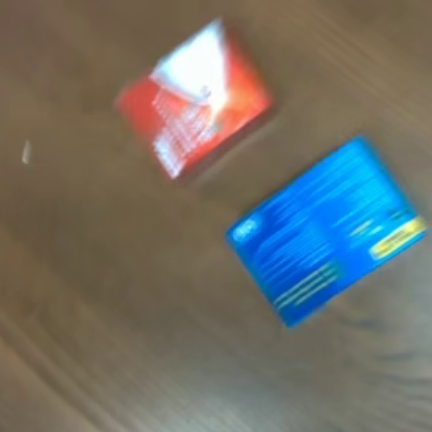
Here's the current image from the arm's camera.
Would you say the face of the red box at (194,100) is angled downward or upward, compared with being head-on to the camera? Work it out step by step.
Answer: Normal (right, down, forward): (-0.24, -0.09, -0.97)
Result: Up.
